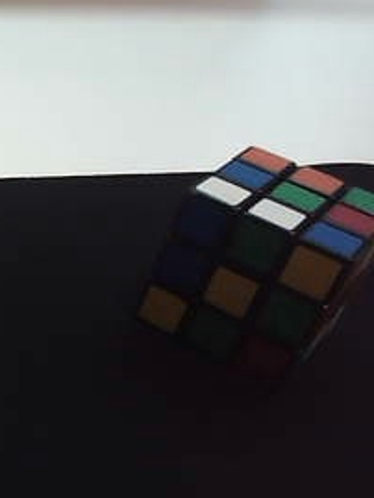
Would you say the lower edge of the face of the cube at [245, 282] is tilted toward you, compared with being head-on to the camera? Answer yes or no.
no
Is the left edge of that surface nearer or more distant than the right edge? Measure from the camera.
more distant
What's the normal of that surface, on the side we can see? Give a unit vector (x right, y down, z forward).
(-0.37, 0.32, -0.87)
